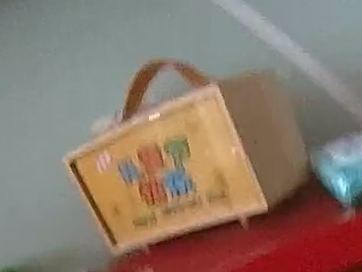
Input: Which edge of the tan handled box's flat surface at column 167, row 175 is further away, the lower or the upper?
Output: Lower.
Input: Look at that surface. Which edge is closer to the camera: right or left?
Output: Right.
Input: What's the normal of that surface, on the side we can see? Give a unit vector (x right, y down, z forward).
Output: x=-0.52, y=0.27, z=-0.81
